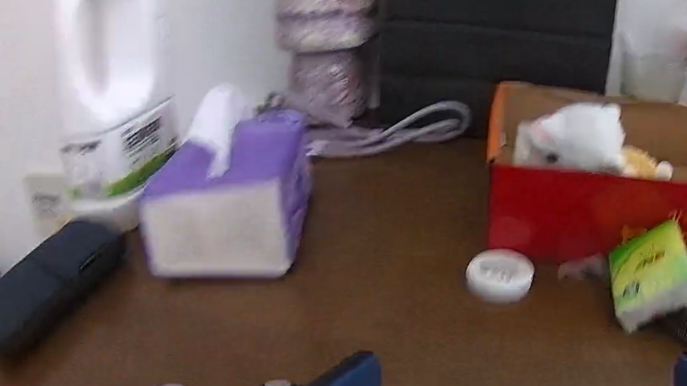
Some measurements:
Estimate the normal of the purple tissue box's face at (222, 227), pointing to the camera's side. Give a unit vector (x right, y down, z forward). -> [-0.06, 0.43, -0.90]
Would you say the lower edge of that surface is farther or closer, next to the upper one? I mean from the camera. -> farther
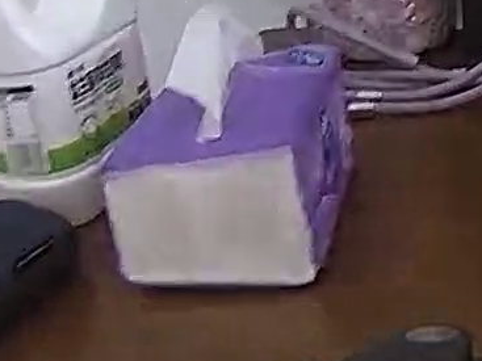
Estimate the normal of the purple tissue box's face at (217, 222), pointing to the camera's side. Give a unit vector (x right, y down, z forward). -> [-0.25, 0.43, -0.87]
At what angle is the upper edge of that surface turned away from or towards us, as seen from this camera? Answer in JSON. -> {"direction": "towards", "degrees": 29}
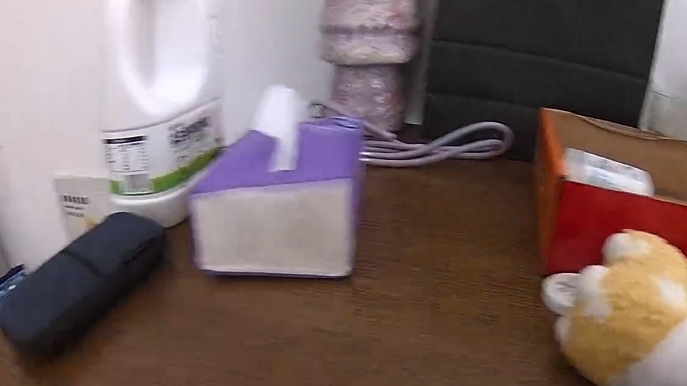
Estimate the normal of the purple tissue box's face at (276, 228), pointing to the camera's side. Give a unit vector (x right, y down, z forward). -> [-0.09, 0.40, -0.91]
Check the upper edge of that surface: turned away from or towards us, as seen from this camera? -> towards
